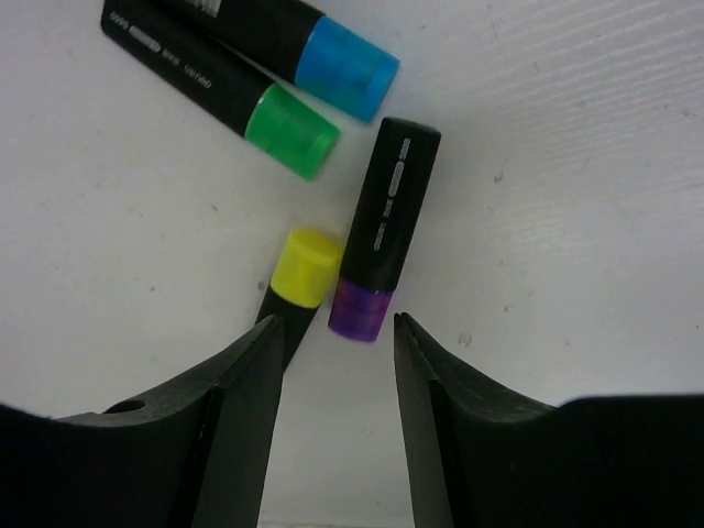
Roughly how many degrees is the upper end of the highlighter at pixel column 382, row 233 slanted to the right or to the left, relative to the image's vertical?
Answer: 17° right
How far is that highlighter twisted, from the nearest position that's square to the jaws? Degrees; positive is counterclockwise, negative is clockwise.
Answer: -15
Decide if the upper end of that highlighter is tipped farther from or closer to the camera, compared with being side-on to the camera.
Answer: closer
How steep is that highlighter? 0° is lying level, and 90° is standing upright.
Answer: 2°
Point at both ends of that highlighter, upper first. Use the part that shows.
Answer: column 415, row 123 and column 350, row 338
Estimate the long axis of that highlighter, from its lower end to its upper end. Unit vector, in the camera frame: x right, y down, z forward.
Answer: (0.23, -0.85, -0.48)
